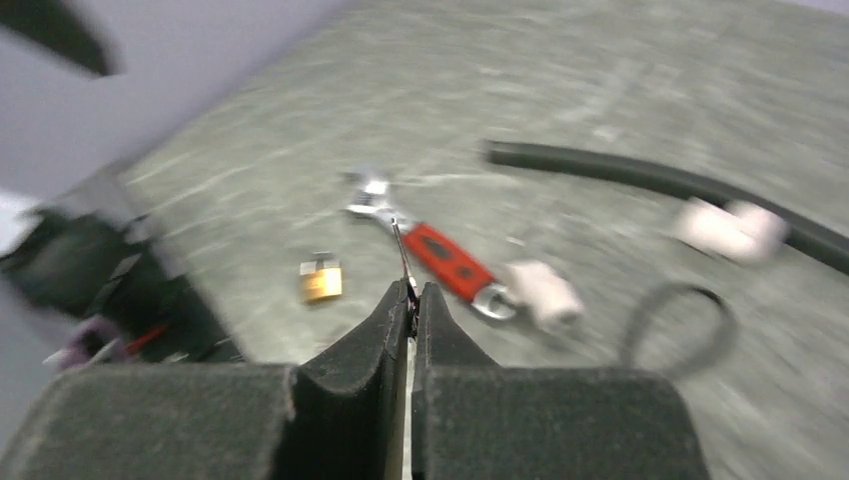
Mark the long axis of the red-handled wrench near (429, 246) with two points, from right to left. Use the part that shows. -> (512, 317) and (346, 175)
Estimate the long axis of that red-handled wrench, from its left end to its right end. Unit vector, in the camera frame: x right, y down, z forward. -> [0.64, 0.54, -0.55]
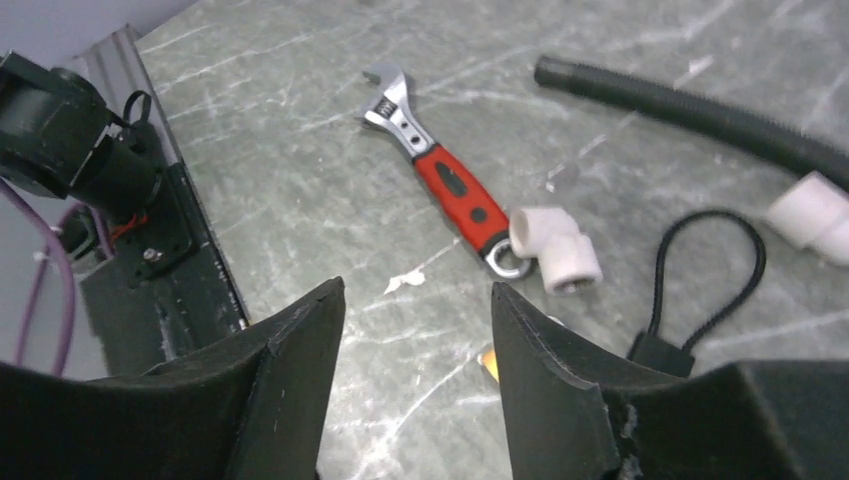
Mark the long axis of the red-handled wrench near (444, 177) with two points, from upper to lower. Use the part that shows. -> (360, 73) and (523, 276)
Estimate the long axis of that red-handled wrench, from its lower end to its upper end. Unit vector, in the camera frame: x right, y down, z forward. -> [-0.50, -0.72, 0.48]
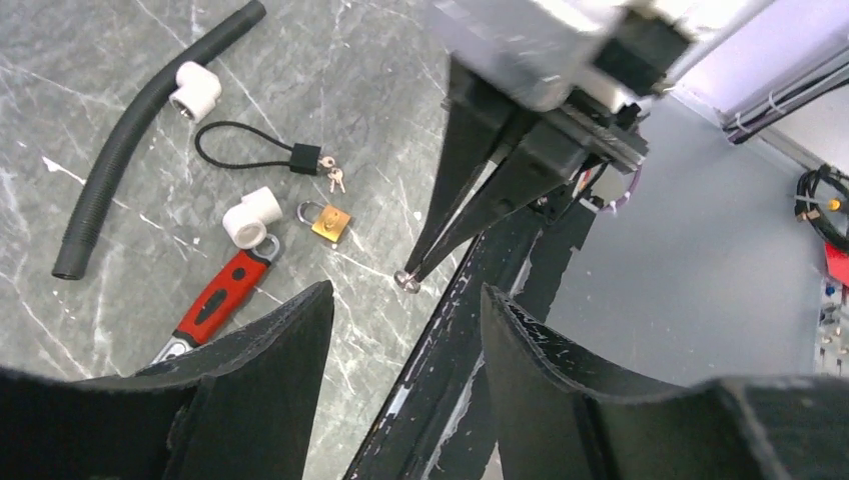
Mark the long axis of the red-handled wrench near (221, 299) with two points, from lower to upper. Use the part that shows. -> (160, 369) and (275, 237)
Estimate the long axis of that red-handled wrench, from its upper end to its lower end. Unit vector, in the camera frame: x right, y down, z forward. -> [-0.51, 0.74, -0.43]
